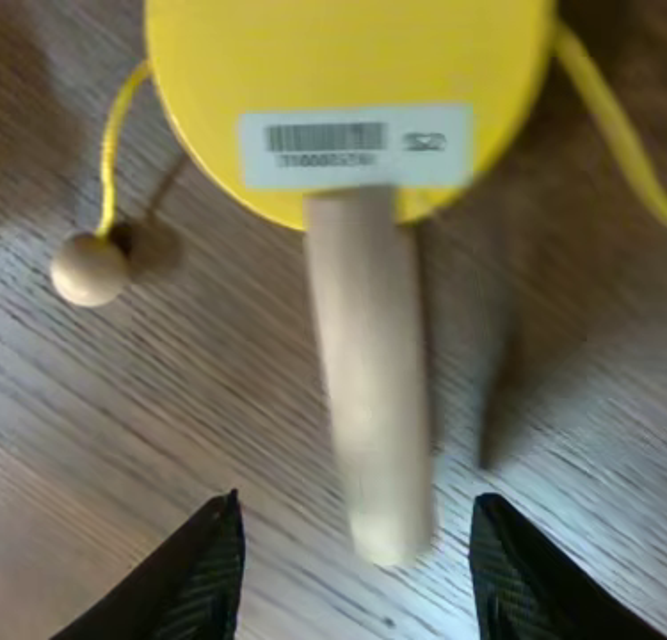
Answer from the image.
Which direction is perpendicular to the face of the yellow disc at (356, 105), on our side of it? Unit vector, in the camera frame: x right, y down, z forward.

(-0.24, 0.45, -0.86)

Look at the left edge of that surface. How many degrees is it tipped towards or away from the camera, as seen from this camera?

12 degrees away from the camera

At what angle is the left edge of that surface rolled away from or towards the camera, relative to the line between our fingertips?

11 degrees away from the camera

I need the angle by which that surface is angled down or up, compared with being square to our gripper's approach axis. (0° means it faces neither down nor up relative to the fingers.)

2 degrees down

